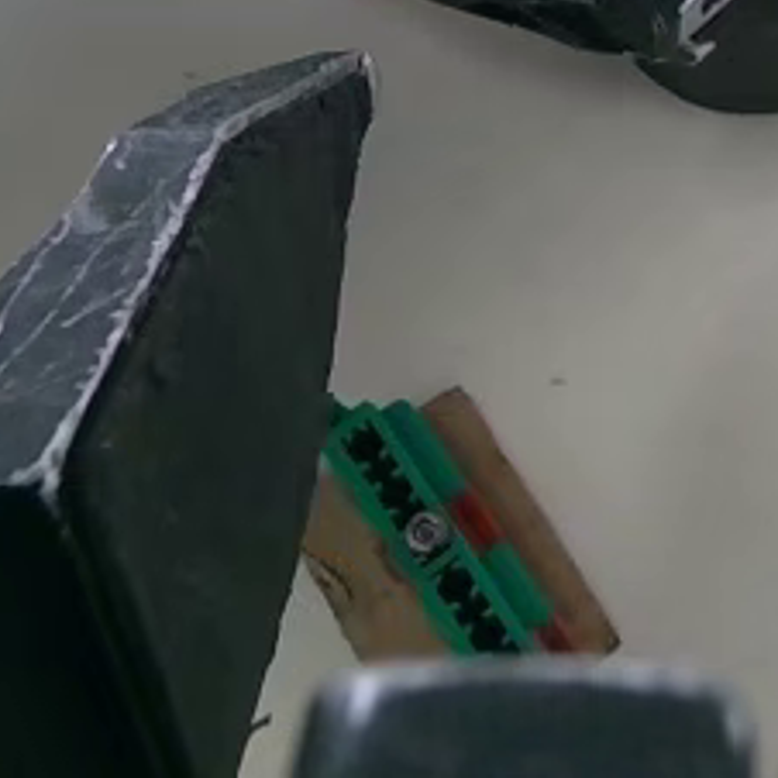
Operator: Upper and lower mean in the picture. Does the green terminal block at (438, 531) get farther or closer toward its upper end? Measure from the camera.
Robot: farther
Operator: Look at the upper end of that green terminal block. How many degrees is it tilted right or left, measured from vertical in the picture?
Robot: 33° left
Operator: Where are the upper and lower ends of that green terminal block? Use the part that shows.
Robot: (348, 392) and (532, 675)
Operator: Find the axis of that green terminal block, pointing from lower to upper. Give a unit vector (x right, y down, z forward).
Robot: (-0.55, -0.79, 0.27)
